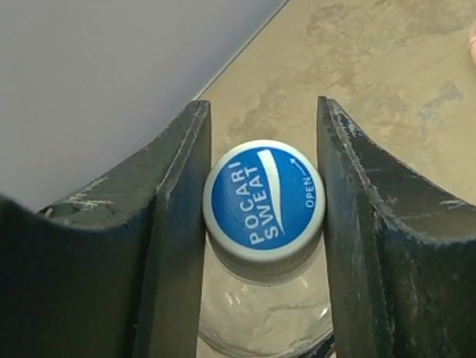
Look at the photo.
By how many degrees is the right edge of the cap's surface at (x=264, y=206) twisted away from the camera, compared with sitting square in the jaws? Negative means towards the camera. 1
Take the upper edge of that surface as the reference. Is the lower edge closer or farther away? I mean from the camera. closer
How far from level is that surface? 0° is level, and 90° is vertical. 35 degrees
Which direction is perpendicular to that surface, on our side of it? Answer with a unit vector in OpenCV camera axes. x=-0.03, y=-0.29, z=-0.96
